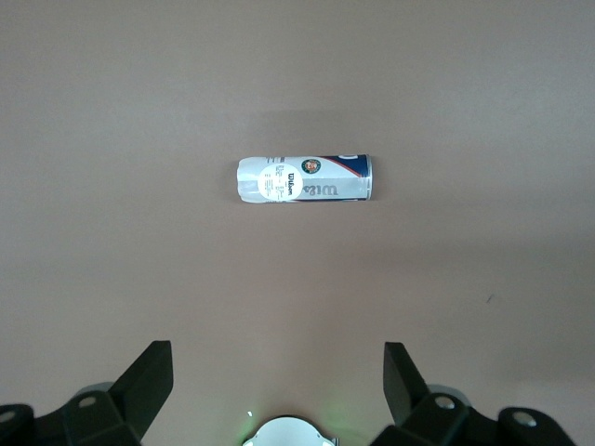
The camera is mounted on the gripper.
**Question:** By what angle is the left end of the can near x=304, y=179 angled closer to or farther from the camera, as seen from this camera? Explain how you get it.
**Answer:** Ends: left x=237, y=178; right x=372, y=180
Axis, right to left (right, down, forward): [-1.00, -0.02, 0.03]
Result: 0 deg

